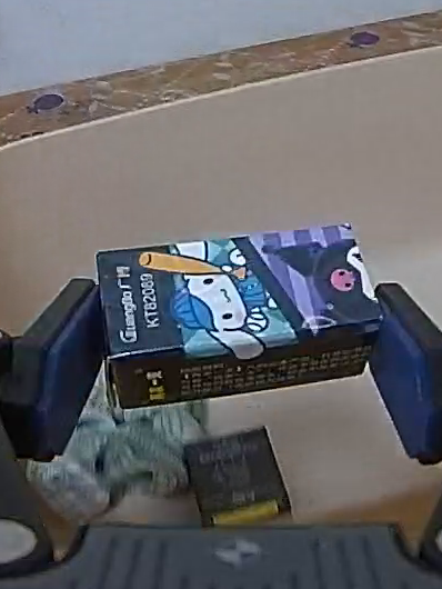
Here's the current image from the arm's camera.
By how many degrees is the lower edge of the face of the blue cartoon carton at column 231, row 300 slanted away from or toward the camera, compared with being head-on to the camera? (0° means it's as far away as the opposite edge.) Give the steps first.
Normal (right, down, forward): [0.02, -0.58, -0.81]
Result: toward the camera by 35 degrees

